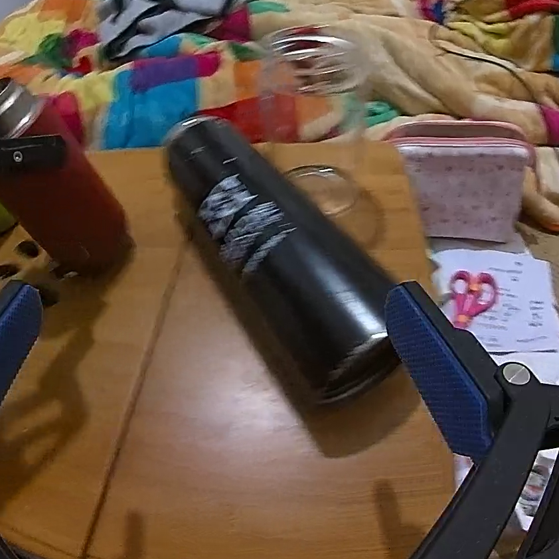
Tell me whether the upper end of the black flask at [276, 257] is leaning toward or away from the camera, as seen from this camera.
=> Away.
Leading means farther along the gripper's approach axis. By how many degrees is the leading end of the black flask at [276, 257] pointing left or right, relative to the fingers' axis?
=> Left by 22 deg.
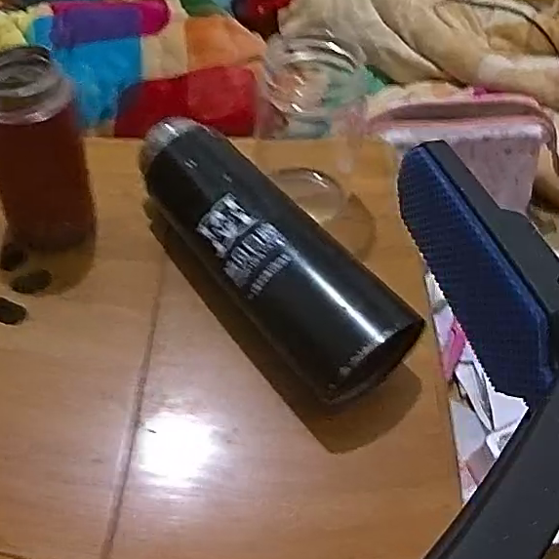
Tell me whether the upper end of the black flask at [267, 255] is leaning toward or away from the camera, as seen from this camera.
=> Away.
